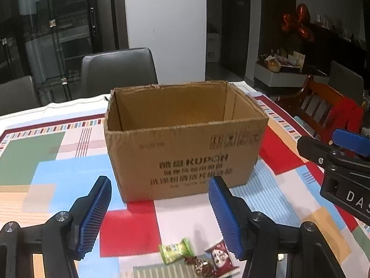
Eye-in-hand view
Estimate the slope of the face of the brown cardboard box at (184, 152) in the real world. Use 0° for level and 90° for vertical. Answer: 90°
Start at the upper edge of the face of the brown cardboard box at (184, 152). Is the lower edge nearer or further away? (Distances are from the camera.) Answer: further away
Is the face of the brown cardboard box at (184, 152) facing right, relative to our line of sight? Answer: yes
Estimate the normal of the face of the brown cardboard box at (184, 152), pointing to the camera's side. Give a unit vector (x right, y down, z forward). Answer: [0.21, 0.61, -0.77]
